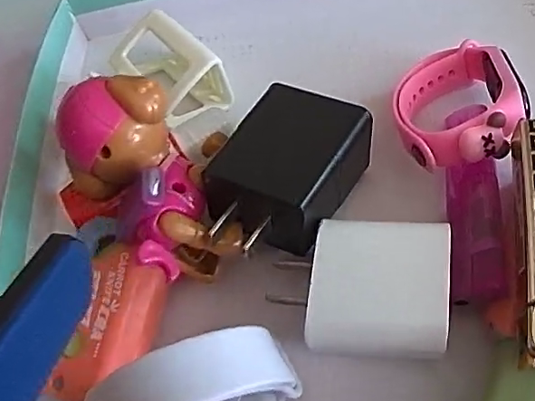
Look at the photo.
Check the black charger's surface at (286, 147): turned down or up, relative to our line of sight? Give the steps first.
Normal (right, down, forward): (-0.06, -0.63, -0.77)
Result: Up.
